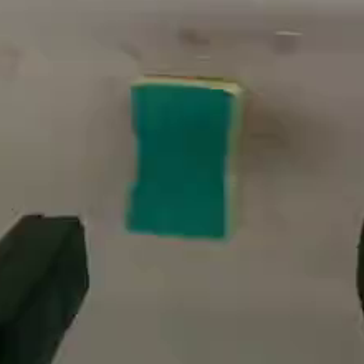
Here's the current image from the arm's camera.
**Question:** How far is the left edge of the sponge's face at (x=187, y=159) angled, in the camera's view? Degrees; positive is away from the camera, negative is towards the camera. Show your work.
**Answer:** Normal (right, down, forward): [-0.20, 0.30, -0.93]
Result: 12

